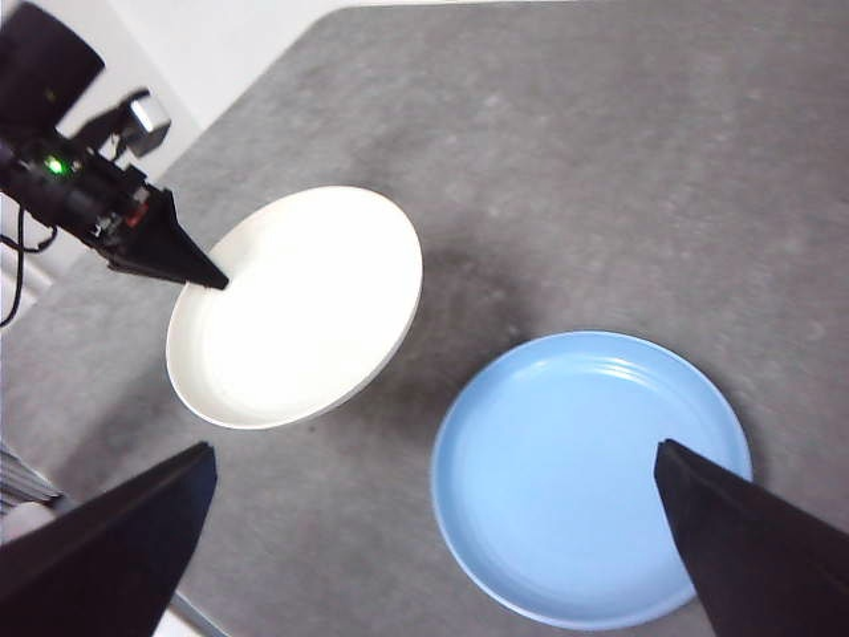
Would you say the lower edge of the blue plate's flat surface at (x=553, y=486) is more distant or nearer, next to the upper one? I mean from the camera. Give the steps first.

Normal (right, down, forward): [-0.30, -0.55, -0.78]
Result: Nearer.

